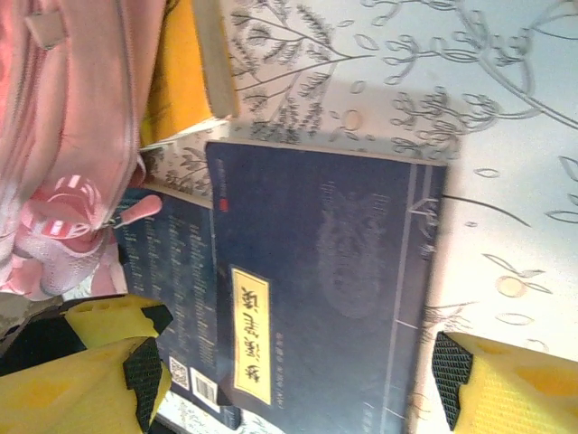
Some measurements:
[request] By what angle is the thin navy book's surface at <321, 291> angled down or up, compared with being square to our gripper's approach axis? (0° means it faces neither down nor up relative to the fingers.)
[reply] 7 deg up
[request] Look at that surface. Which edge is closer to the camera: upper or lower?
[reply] Upper
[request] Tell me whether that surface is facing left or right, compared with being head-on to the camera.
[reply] Left
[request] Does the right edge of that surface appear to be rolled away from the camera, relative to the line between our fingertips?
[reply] No
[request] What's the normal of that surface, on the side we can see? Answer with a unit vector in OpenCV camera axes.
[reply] (-0.64, 0.24, -0.73)
